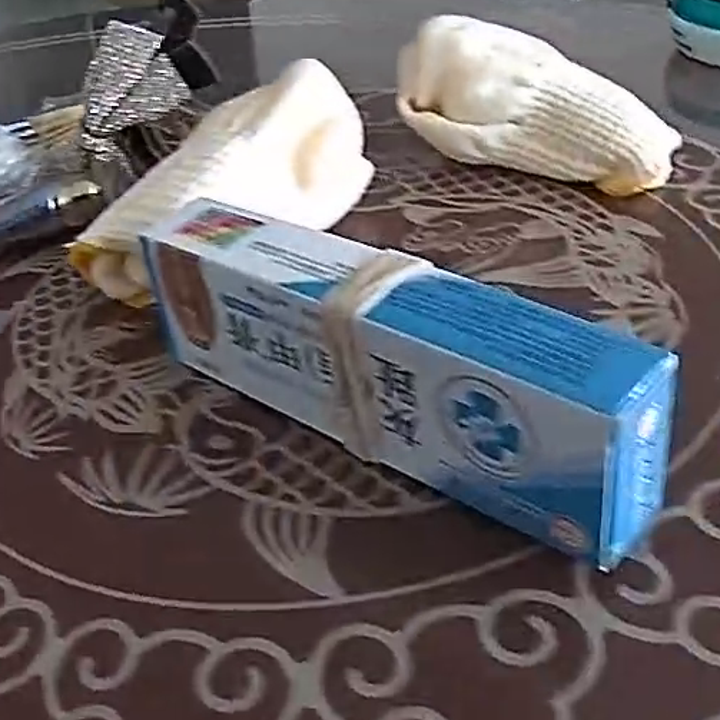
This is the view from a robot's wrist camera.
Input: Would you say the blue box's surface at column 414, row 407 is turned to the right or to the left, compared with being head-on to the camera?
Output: Left.
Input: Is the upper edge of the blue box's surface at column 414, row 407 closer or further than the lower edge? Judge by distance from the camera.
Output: Closer.
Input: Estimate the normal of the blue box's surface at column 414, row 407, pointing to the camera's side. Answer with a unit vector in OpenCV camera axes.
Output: [-0.67, 0.50, -0.54]
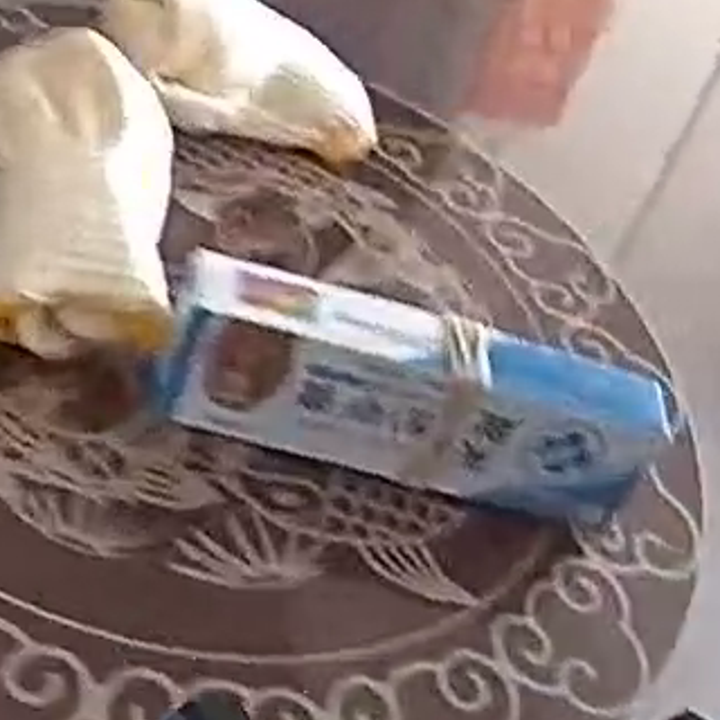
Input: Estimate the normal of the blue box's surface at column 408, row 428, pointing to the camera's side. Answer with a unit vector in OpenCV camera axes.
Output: [0.04, 0.66, -0.75]
